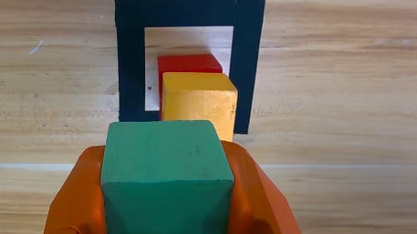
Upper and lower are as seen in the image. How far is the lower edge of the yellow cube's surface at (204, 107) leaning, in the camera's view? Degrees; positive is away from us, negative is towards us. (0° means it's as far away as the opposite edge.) 19
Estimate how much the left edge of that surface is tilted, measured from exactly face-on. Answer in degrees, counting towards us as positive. 6
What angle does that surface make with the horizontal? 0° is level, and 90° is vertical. 3 degrees.
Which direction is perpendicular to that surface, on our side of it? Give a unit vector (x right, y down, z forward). (0.11, 0.35, -0.93)
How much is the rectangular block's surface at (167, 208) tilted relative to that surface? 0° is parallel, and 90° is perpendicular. 4 degrees.
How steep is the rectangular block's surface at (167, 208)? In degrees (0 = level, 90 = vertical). 3 degrees.
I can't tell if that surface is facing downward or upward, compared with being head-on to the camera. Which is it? Down.
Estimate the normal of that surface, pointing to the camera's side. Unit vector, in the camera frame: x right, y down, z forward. (0.15, 0.41, -0.90)
